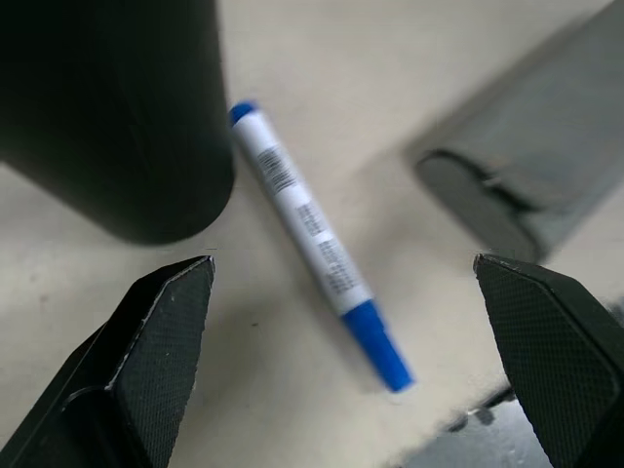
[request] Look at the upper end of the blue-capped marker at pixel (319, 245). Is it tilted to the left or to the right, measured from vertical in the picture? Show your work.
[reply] Ends: upper (236, 104); lower (403, 390)
Result: To the left.
